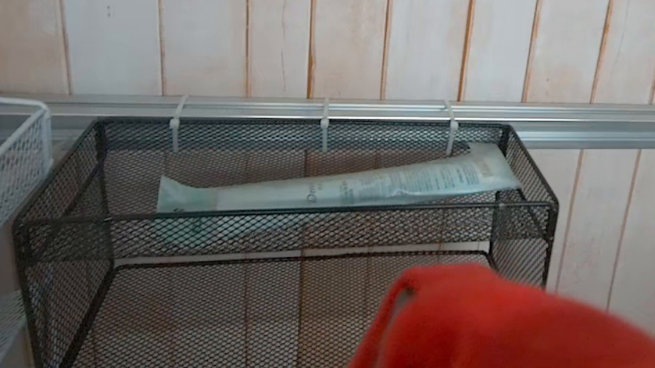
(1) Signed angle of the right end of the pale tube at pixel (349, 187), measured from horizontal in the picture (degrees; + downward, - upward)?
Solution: -6
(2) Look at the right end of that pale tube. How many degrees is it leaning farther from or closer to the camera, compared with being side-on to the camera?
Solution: Farther by 7 degrees
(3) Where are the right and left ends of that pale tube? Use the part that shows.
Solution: (519, 170) and (157, 207)
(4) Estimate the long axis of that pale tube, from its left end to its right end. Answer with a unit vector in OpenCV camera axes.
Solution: (1.00, -0.06, 0.07)
